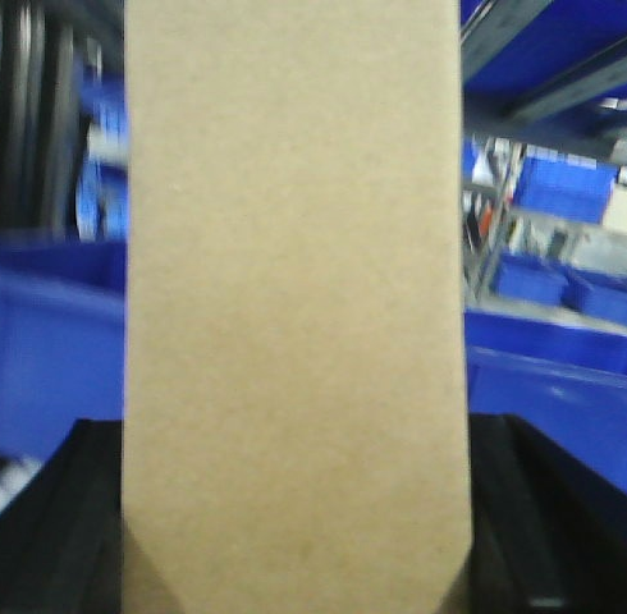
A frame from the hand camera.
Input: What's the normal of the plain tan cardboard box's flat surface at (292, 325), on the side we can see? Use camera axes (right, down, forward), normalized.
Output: [0.01, -0.01, -1.00]
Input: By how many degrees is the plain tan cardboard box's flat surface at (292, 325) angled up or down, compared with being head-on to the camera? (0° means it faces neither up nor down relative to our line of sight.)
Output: 1° down
